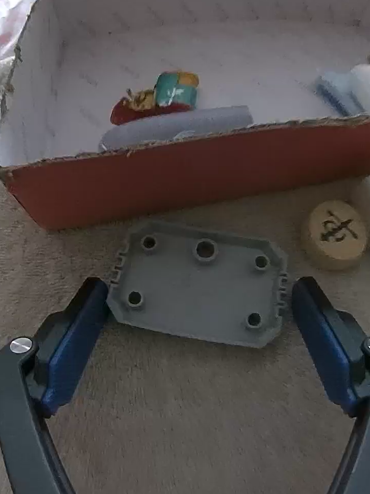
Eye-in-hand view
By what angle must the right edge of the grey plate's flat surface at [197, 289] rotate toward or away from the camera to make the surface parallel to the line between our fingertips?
0°
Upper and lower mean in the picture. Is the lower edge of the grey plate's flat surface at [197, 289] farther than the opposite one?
no
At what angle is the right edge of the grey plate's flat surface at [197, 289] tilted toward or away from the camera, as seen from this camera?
0°
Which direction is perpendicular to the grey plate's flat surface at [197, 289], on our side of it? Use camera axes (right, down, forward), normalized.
(-0.04, -0.38, -0.92)
